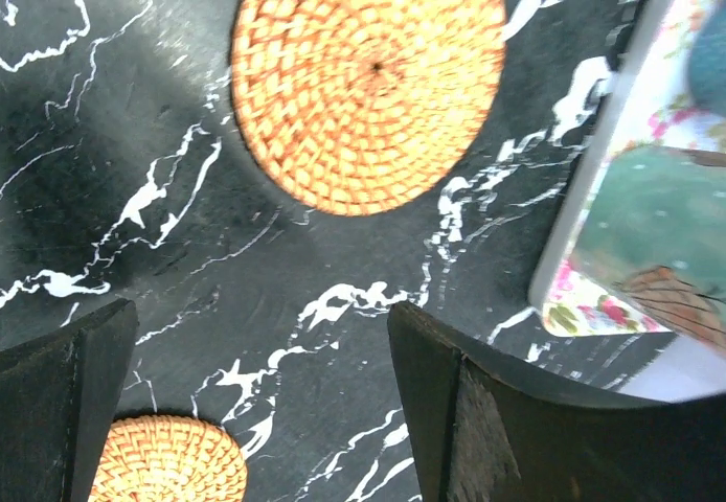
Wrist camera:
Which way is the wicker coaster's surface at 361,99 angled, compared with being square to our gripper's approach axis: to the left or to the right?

Right

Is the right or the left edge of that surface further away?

Right

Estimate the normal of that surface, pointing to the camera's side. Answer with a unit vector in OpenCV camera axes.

x=0.49, y=0.38, z=-0.78

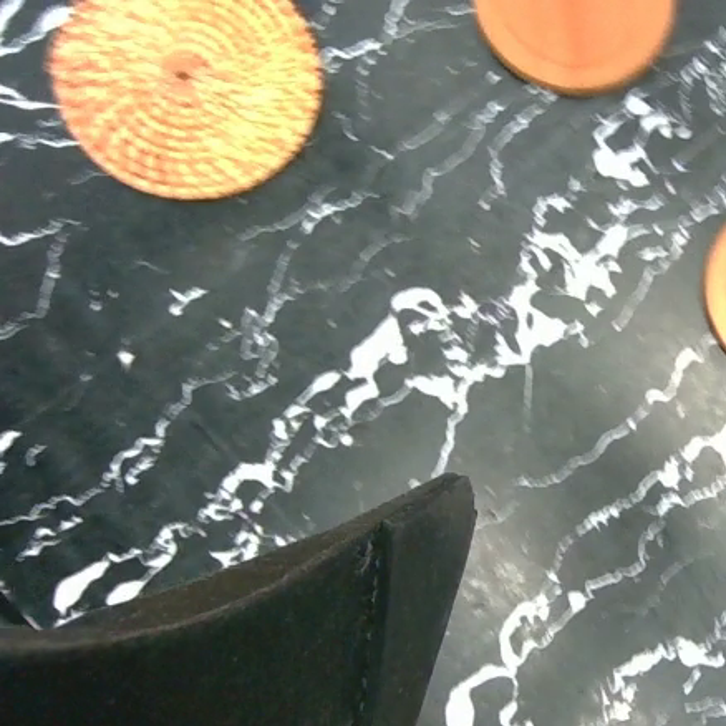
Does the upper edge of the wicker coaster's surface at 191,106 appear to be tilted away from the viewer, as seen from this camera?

Yes

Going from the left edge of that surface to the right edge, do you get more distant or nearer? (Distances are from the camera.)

Nearer

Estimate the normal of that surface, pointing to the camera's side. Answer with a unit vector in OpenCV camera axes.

x=-0.33, y=-0.09, z=-0.94

